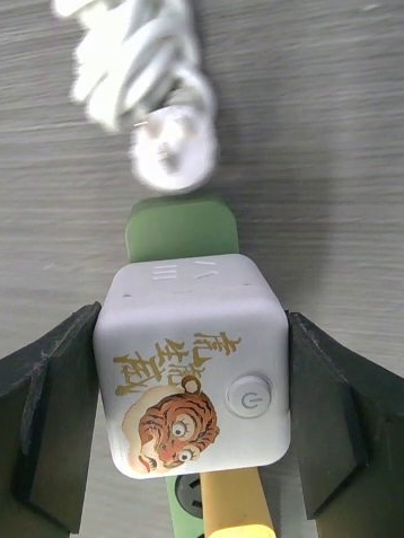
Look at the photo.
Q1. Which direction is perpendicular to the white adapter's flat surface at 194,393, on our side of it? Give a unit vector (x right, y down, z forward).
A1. x=0.04, y=0.25, z=-0.97

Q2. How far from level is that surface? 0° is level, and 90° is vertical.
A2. 23 deg.

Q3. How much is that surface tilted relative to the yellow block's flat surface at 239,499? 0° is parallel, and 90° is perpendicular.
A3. 86 deg.

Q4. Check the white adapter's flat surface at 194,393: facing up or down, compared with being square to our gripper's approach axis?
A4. Up.

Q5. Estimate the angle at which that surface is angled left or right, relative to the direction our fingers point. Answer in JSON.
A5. {"direction": "right", "degrees": 3}

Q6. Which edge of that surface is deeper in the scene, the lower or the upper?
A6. Lower.

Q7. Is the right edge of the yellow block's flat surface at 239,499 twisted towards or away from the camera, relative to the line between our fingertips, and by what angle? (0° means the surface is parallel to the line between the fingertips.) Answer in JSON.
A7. {"direction": "towards", "degrees": 7}

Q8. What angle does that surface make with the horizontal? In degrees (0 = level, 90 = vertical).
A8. 85 deg.

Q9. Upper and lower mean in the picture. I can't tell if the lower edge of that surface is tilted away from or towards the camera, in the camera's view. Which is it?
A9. Towards.

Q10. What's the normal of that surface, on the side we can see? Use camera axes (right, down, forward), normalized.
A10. x=-0.11, y=-0.94, z=-0.32

